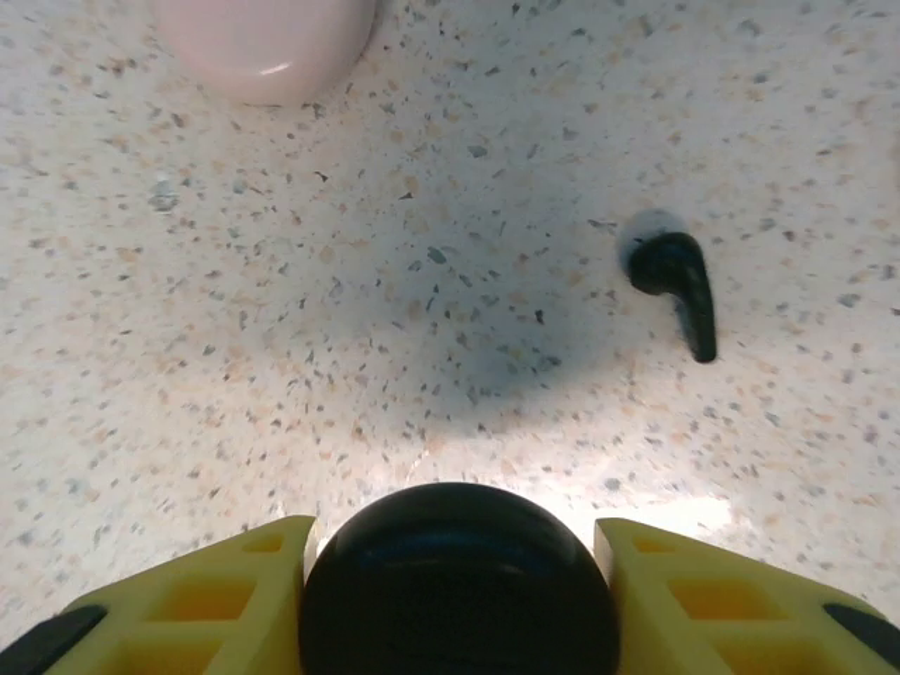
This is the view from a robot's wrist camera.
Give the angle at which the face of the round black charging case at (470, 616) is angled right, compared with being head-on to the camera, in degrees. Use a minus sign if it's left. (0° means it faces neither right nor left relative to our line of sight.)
-1

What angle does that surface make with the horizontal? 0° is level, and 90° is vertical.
5°

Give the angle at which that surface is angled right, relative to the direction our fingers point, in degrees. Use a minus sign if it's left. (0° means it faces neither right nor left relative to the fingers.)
-2

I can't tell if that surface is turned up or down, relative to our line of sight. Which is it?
Down

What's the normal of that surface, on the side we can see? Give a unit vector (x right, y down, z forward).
(-0.04, 0.14, -0.99)

